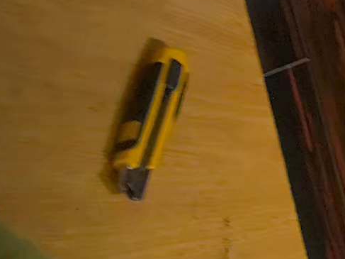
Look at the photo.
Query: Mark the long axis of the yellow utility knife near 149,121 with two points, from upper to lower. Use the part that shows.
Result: 174,48 and 122,199
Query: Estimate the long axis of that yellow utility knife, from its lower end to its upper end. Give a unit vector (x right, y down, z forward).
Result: x=0.17, y=-0.79, z=0.59
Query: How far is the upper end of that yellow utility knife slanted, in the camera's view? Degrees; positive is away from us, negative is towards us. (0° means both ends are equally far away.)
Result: 37
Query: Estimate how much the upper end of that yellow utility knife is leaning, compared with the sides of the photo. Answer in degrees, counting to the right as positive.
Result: 19
